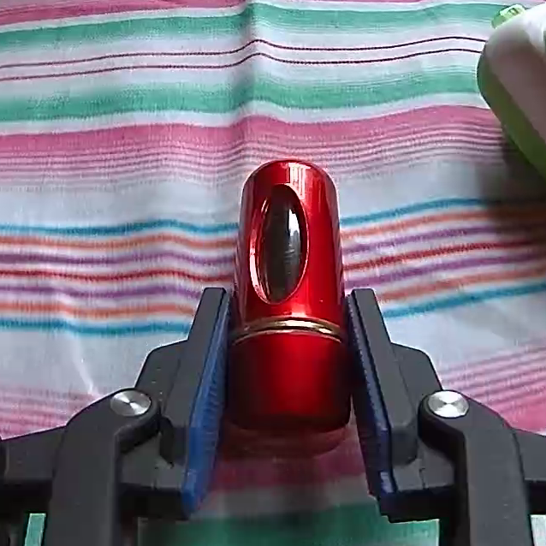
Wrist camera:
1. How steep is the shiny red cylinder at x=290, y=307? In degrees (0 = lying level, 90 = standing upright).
1°
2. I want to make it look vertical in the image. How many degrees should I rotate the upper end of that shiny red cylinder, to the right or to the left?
0°
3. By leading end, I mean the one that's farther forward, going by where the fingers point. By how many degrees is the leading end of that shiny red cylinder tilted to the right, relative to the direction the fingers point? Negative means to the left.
0
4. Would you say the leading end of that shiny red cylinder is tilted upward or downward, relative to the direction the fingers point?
Upward
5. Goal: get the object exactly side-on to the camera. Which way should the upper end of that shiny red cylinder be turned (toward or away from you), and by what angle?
Turn it toward me by 25°
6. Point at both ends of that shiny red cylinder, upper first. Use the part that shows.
x=289, y=161 and x=291, y=452
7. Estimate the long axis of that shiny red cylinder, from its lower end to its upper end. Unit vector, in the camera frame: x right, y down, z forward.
(0.01, -0.89, 0.46)
